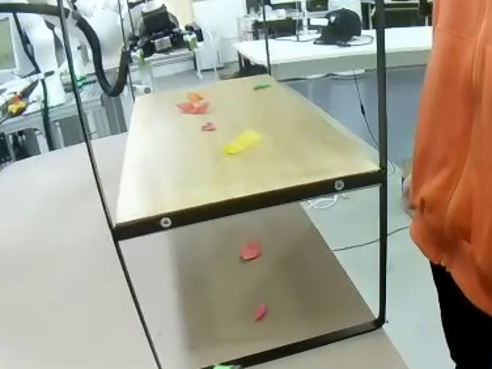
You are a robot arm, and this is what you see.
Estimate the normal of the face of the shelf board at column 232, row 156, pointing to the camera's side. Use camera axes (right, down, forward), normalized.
[-0.14, -0.90, -0.42]
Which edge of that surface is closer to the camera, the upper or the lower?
Lower.
